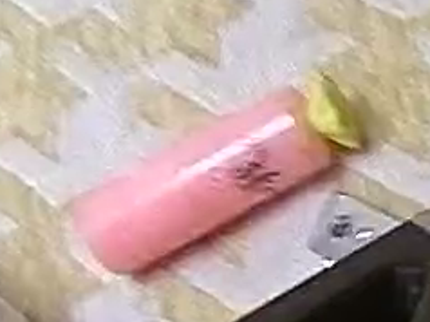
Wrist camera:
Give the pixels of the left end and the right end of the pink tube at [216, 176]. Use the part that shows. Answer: [85, 247] and [349, 105]
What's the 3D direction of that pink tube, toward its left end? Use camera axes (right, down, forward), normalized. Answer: [-0.83, 0.43, 0.35]
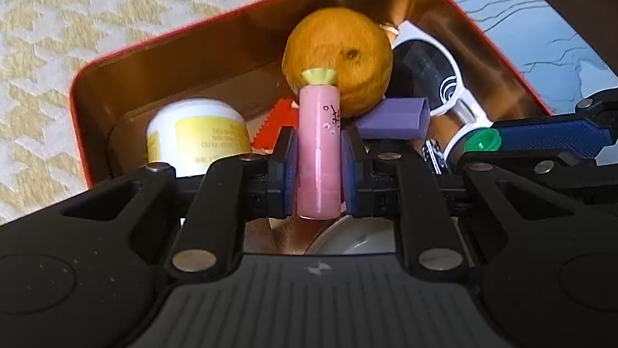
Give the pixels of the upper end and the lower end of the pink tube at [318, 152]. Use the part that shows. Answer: [317, 84] and [319, 219]
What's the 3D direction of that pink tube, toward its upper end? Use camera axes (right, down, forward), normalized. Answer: [0.00, -0.90, 0.43]
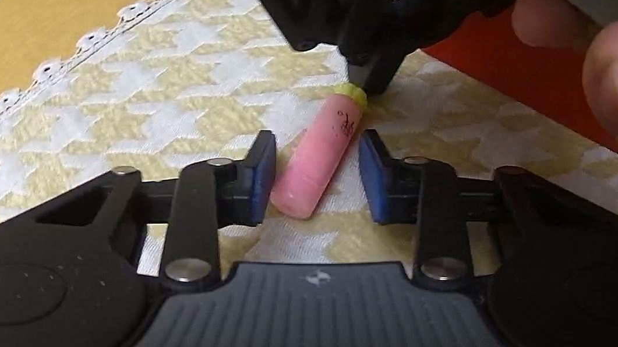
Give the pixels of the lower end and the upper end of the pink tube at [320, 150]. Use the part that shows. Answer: [285, 214] and [354, 85]
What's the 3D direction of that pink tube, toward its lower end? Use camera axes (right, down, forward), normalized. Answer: [-0.43, 0.82, -0.38]
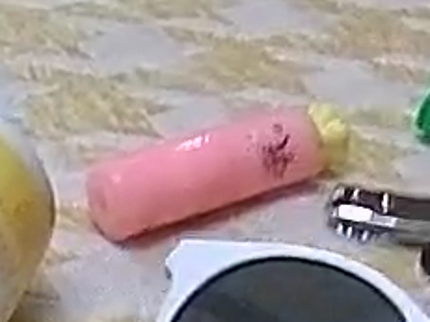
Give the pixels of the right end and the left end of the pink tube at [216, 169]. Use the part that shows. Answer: [345, 129] and [87, 211]
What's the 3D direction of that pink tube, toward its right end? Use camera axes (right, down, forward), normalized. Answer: [0.86, -0.28, 0.44]
